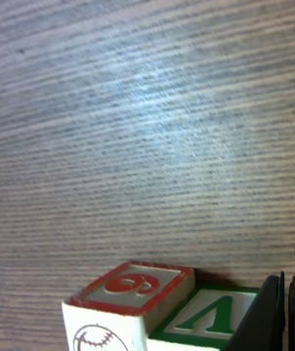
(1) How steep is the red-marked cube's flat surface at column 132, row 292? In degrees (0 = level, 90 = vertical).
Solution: 89°
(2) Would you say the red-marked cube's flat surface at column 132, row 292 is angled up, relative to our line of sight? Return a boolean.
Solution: true
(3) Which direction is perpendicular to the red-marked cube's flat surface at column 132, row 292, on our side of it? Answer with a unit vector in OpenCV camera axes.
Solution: (-0.07, -0.98, -0.17)
